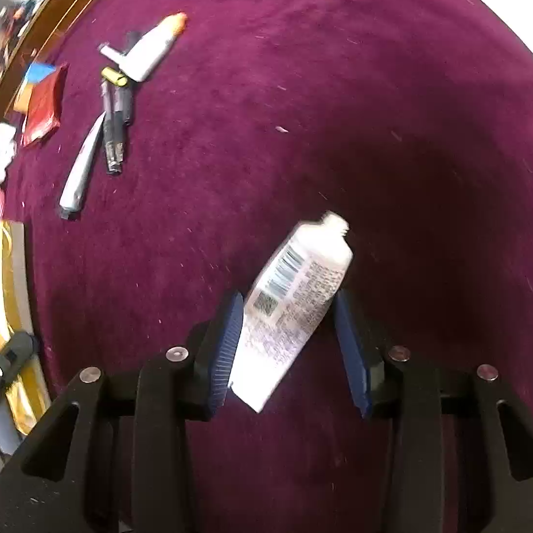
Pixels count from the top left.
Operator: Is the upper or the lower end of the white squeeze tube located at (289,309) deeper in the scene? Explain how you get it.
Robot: Ends: upper (339,216); lower (236,400)
Axis, lower to upper (right, down, forward): x=0.42, y=-0.85, z=-0.33
Result: Lower
